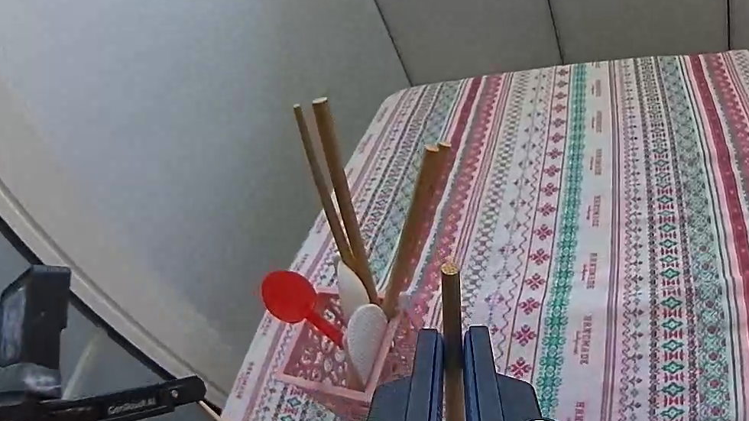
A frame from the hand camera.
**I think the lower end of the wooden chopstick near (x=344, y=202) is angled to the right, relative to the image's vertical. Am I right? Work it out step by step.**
Ends: lower (x=374, y=305); upper (x=319, y=98)
Result: yes

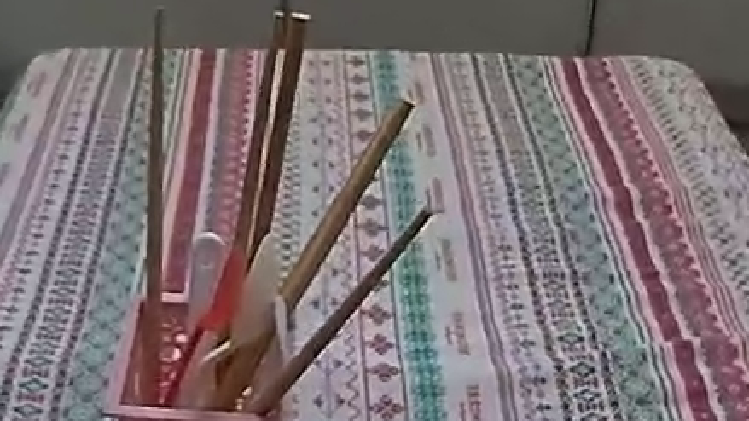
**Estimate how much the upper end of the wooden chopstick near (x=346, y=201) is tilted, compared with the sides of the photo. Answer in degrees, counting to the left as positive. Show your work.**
Ends: upper (x=407, y=98); lower (x=284, y=302)
Result: -31

